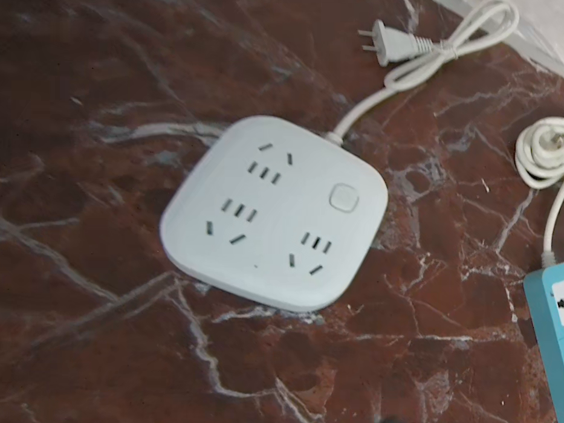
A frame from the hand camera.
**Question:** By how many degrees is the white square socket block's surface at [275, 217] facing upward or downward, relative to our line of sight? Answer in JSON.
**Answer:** {"direction": "up", "degrees": 16}

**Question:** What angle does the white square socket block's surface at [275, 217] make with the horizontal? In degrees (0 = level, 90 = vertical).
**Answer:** 0 deg

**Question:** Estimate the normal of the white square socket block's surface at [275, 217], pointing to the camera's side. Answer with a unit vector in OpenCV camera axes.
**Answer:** [0.04, -0.29, -0.96]

